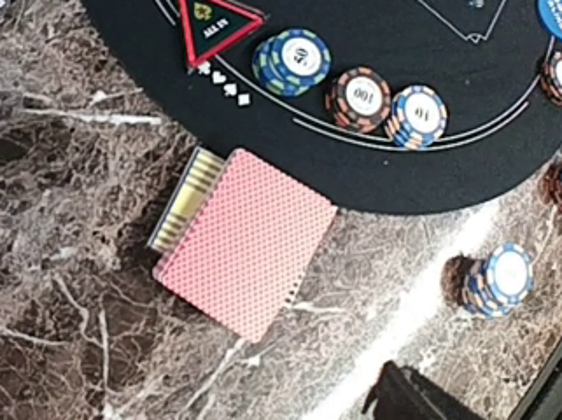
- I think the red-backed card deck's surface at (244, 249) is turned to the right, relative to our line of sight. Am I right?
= Yep
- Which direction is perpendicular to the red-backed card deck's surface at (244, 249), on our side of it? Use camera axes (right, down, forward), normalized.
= [0.30, -0.16, -0.94]
